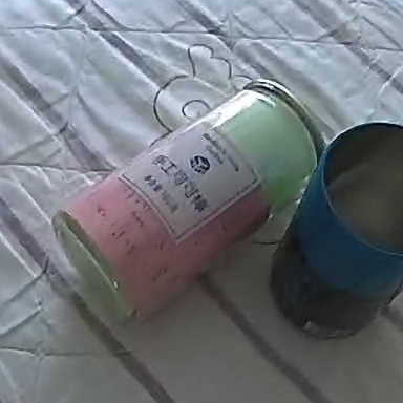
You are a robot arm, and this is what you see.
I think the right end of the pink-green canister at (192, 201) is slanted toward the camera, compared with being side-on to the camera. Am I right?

No

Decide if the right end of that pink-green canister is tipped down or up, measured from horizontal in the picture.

Up

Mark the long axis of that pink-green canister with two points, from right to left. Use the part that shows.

(309, 113) and (76, 289)

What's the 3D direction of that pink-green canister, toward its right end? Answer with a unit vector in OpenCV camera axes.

[0.74, -0.56, 0.37]

